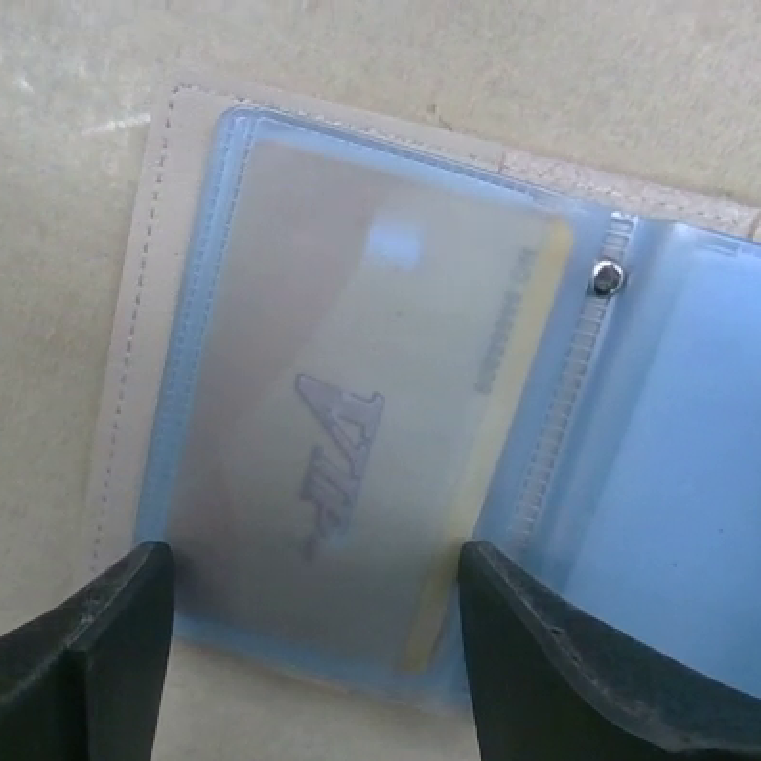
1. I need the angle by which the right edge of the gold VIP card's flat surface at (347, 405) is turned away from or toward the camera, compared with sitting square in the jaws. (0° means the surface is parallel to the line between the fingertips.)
Toward the camera by 6°.
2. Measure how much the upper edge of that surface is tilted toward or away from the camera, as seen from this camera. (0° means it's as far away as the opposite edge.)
Toward the camera by 9°.
